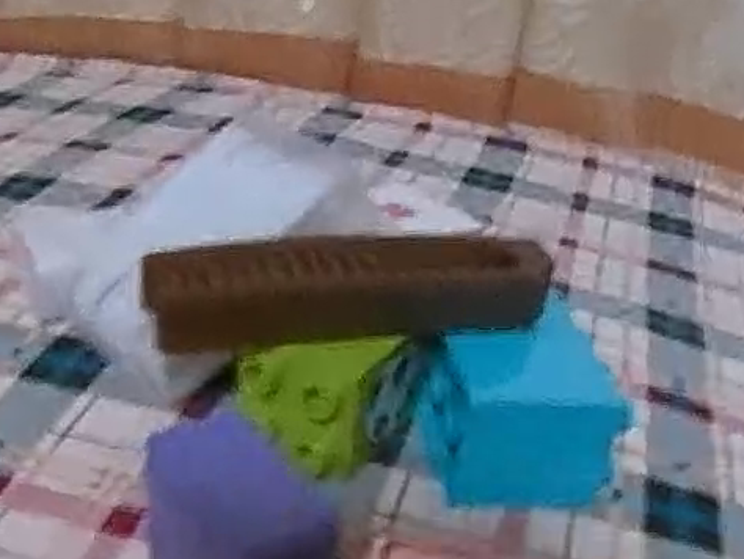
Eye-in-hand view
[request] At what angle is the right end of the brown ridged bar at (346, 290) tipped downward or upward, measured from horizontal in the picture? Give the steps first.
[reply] Ends: right (552, 283); left (142, 306)
Result: 3° up.
